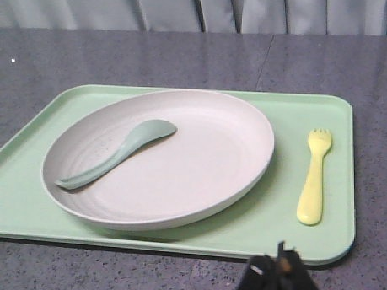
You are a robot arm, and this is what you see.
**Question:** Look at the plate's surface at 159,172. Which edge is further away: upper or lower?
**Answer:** the upper edge

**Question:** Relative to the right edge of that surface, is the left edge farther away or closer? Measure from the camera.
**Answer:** farther away

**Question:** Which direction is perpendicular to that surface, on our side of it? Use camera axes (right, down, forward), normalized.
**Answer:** x=-0.12, y=-0.81, z=-0.57

